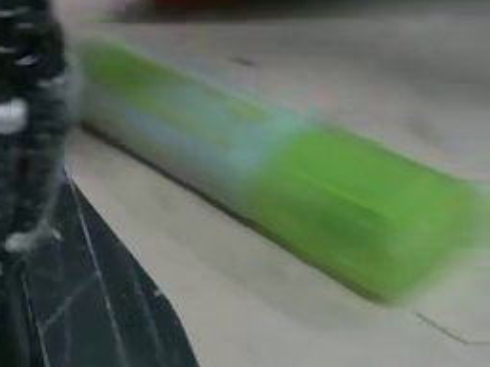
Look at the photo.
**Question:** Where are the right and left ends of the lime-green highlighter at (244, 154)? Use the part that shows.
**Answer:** (456, 263) and (70, 65)

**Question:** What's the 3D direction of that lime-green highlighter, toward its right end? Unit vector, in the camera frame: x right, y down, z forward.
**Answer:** (0.70, 0.42, -0.58)

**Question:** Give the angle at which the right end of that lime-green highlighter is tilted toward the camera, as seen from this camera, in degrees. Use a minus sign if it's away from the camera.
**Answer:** 39

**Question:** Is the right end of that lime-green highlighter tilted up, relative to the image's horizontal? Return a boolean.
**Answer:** false

